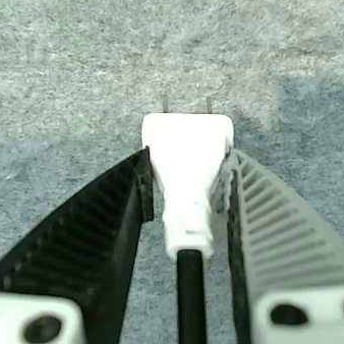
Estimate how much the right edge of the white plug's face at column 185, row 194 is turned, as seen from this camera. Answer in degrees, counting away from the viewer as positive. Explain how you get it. Normal (right, down, forward): (-0.08, -0.61, -0.79)
Result: -4
